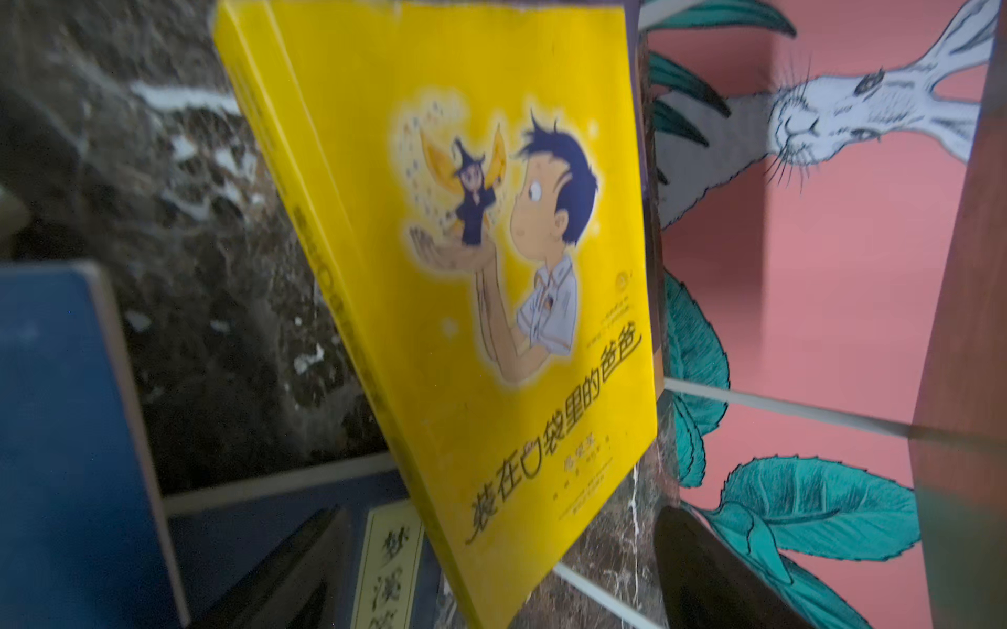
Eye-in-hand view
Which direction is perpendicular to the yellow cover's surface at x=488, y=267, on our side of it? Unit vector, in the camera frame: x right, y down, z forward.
(0.66, 0.10, -0.74)

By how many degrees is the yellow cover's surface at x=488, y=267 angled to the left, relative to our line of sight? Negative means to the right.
-39

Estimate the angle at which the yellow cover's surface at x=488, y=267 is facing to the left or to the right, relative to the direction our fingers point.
41 deg to the right.

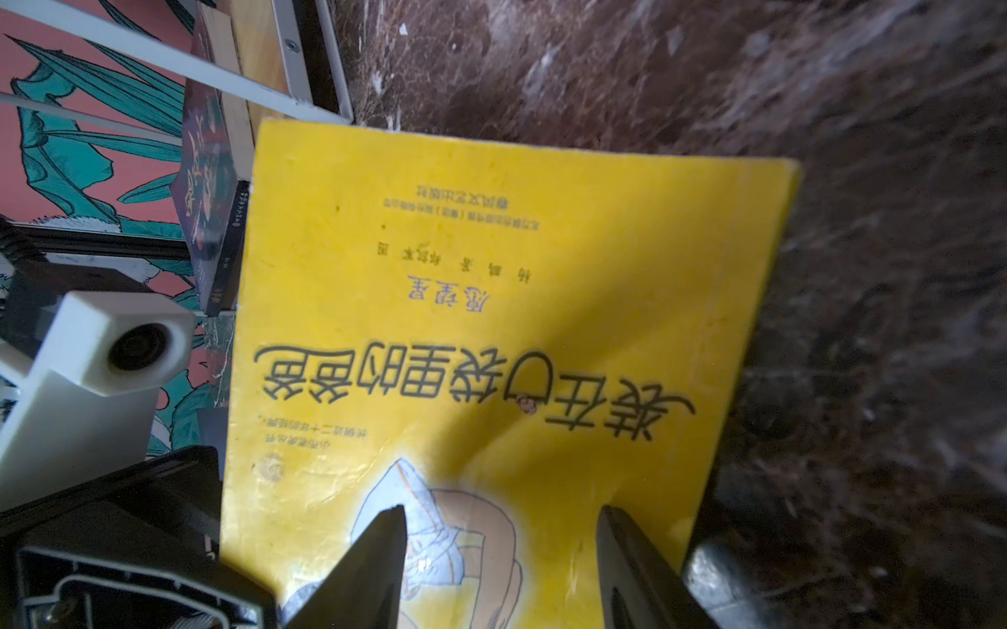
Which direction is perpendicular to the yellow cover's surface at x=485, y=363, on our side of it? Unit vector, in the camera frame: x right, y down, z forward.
(-0.11, 0.09, -0.99)

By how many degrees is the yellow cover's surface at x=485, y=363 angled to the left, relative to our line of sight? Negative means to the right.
10

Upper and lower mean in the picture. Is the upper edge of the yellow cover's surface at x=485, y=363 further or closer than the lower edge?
Closer.

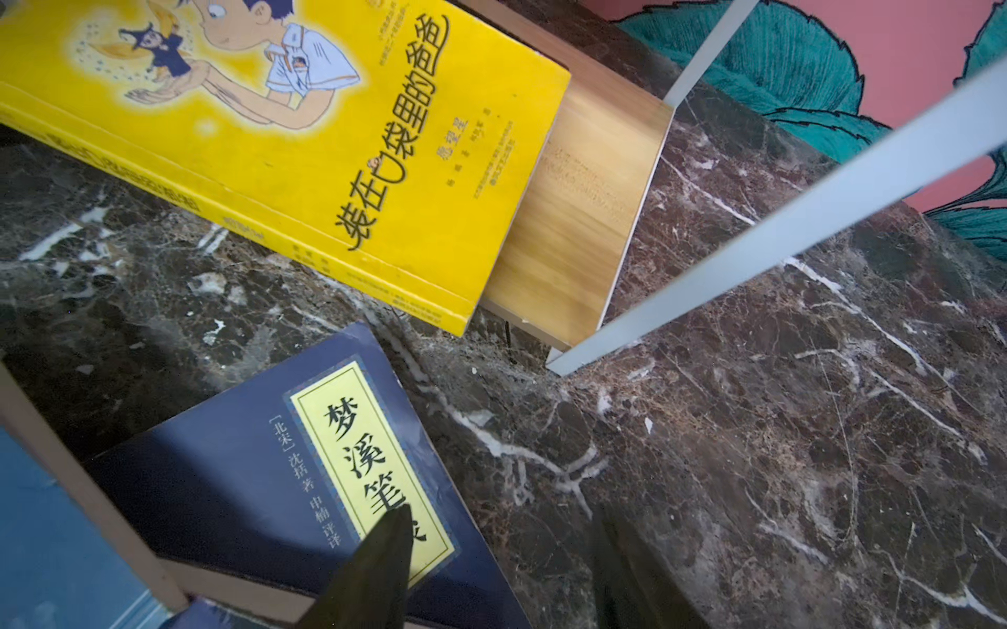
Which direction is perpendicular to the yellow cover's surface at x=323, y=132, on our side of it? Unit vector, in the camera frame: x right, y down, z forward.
(0.21, -0.29, -0.93)

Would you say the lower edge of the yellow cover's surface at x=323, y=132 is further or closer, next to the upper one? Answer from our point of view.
Closer.

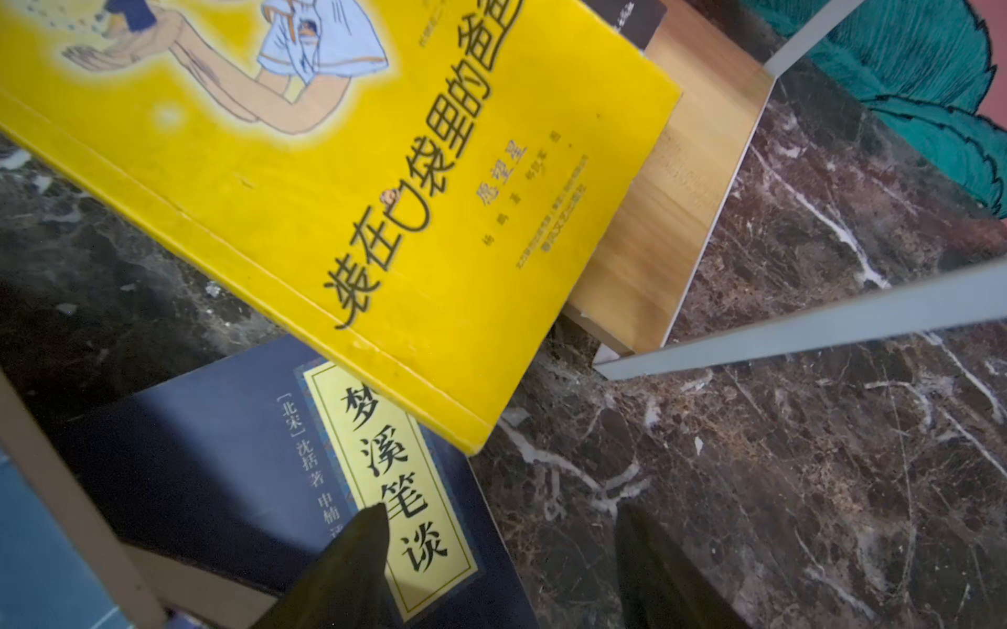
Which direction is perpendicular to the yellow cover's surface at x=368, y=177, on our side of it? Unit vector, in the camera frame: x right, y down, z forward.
(0.18, -0.17, -0.97)

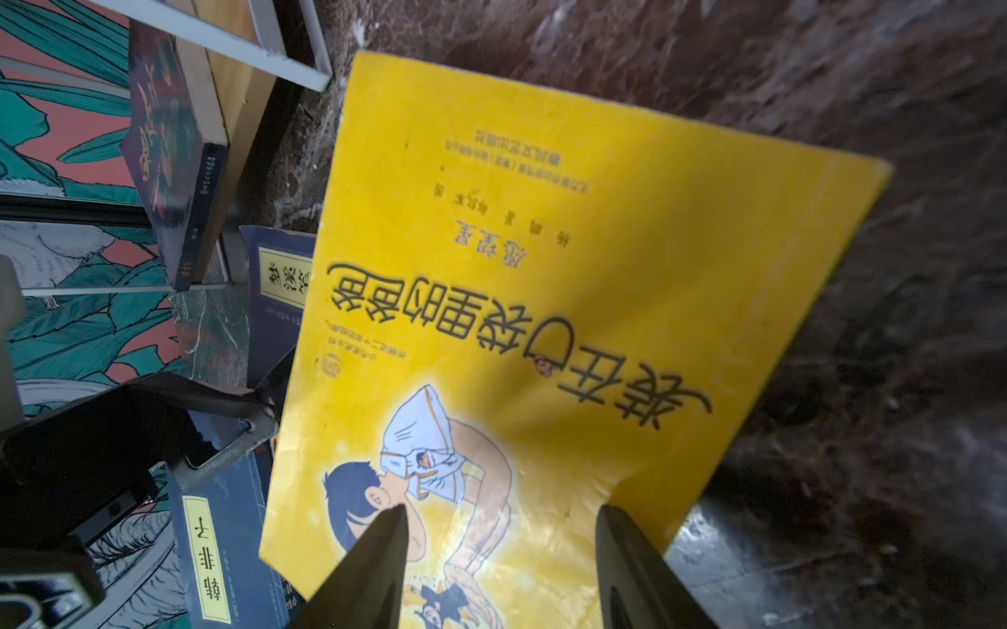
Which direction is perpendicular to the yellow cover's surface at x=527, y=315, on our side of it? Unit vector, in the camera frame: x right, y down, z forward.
(-0.43, 0.11, -0.90)

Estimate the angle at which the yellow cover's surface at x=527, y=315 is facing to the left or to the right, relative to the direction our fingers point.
28 deg to the left.

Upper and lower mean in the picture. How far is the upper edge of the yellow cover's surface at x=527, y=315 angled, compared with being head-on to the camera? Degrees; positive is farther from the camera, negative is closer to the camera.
-7

